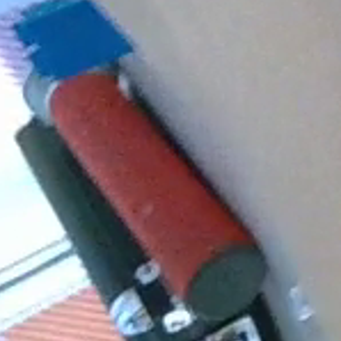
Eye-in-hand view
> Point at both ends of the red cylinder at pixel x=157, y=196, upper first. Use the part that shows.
x=63, y=81 and x=248, y=305
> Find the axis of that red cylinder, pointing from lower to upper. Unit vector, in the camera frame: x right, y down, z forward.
[-0.41, -0.50, 0.76]
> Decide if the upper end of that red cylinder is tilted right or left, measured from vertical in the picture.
left
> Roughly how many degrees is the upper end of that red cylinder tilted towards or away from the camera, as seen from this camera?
50° away from the camera
